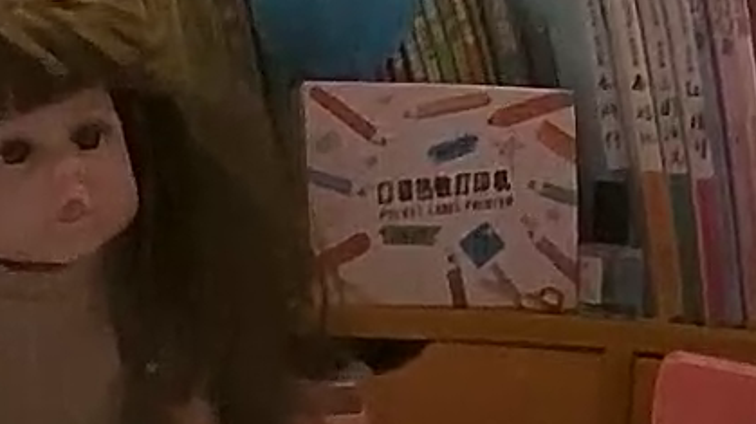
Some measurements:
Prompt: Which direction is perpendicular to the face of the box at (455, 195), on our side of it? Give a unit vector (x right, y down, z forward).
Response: (0.15, 0.00, -0.99)

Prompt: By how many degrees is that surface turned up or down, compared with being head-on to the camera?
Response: up by 1 degree

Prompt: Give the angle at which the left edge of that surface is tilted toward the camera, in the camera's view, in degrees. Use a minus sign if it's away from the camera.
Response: 12

